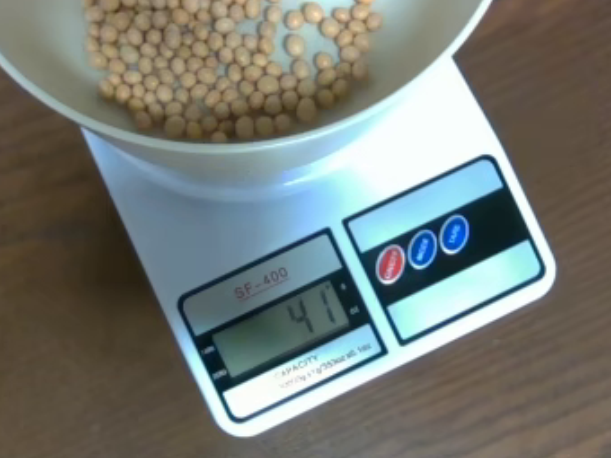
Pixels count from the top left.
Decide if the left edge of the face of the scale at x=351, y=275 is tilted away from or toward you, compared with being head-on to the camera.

toward

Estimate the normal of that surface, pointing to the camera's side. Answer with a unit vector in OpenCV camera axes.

[0.11, -0.20, -0.97]

